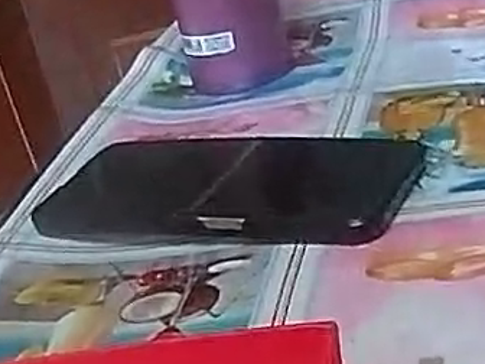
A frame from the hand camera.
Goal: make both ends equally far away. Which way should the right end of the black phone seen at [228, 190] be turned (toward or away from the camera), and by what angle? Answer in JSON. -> {"turn": "away", "degrees": 27}
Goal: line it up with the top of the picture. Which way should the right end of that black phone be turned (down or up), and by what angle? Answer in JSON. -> {"turn": "down", "degrees": 2}
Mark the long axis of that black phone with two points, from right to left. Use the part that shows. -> [425, 190] and [32, 200]
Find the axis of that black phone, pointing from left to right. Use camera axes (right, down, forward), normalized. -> [0.91, -0.01, -0.42]
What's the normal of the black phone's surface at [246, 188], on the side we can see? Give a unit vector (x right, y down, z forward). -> [-0.21, -0.87, -0.45]
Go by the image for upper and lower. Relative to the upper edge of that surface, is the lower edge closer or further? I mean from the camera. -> Closer.
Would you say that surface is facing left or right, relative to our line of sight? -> Left.
